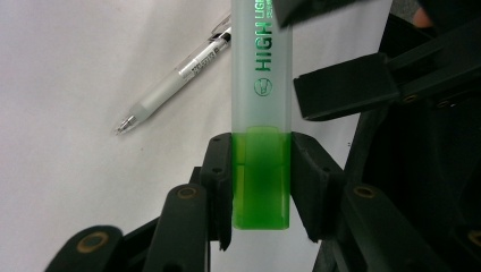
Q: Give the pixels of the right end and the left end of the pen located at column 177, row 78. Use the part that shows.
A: column 237, row 25 and column 116, row 133
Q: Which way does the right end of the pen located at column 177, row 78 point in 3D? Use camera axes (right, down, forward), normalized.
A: [0.72, -0.69, 0.11]
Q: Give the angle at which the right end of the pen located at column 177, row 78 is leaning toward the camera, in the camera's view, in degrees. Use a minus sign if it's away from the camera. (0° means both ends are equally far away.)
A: -5
